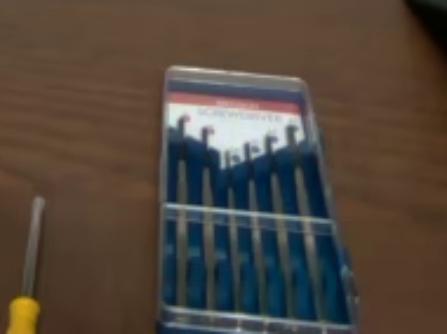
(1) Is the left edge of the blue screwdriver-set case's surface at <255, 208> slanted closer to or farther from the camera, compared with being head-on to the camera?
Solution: Closer to the camera.
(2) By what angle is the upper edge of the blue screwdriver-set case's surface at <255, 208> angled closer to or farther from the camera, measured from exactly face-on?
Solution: 46 deg farther from the camera.
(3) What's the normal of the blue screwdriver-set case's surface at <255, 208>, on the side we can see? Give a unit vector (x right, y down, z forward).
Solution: x=0.14, y=-0.74, z=-0.65
